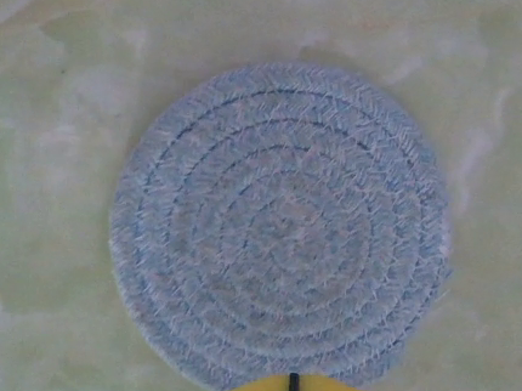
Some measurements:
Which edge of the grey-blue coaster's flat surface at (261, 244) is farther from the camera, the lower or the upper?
Lower.
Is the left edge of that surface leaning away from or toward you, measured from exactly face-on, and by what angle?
3 degrees toward.
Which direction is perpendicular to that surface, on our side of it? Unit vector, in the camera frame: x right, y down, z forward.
x=0.05, y=0.20, z=-0.98
